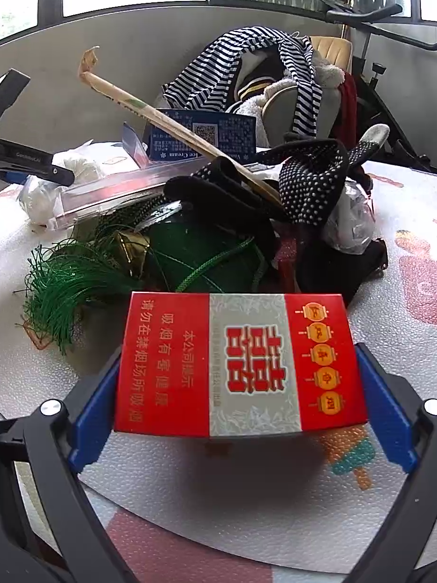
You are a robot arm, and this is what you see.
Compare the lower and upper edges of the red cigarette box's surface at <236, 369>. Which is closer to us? lower
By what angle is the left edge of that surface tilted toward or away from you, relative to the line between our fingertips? 5 degrees toward
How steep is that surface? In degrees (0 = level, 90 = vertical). 17 degrees
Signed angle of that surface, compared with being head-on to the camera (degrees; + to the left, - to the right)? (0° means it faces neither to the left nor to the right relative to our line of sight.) -4
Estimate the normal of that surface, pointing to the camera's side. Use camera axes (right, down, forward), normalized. [0.02, -0.53, -0.85]
